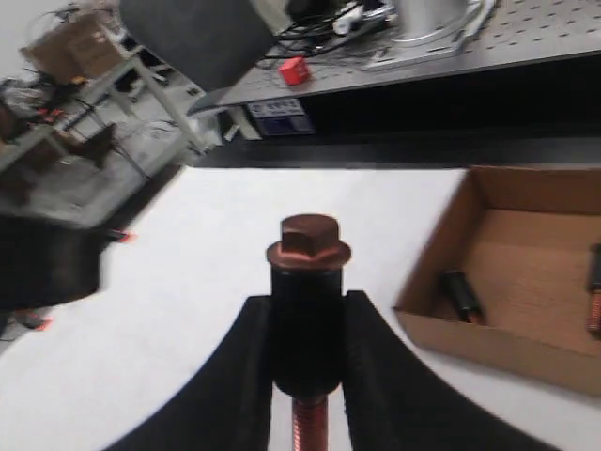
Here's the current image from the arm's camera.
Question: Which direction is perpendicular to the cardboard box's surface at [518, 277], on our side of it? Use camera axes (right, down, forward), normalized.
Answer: x=-0.40, y=-0.71, z=-0.59

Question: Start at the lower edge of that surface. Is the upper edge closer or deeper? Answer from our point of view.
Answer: Deeper

